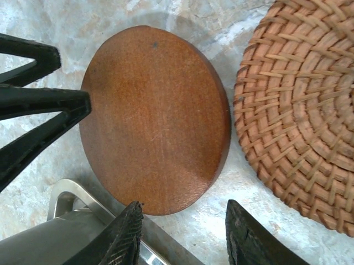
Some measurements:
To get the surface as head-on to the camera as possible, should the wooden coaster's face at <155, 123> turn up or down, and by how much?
Turn it 8° up

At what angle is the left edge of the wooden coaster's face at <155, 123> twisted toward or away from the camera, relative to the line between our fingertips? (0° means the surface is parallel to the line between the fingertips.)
30° away

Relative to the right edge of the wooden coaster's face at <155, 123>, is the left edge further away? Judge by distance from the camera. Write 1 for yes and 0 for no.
1

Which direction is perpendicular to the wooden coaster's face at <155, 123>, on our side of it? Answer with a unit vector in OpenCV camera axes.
(-0.52, 0.14, -0.84)

